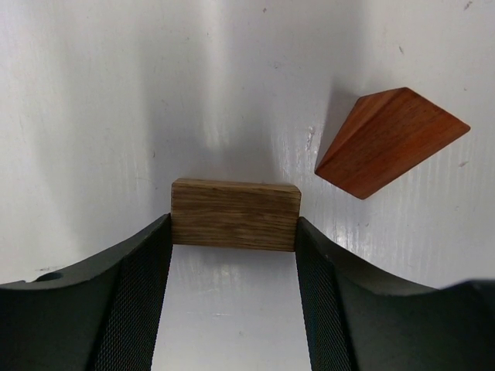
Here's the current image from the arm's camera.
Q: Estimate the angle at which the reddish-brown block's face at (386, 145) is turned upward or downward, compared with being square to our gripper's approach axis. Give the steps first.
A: Normal (right, down, forward): x=-0.34, y=0.74, z=-0.58
Fingers: x=0.01, y=-0.77, z=0.64
Result: Down by 2°.
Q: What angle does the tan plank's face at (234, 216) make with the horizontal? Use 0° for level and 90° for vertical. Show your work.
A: Normal (right, down, forward): x=-0.01, y=0.17, z=-0.98
Up: x=-0.01, y=0.20, z=-0.98
Result: 2°.
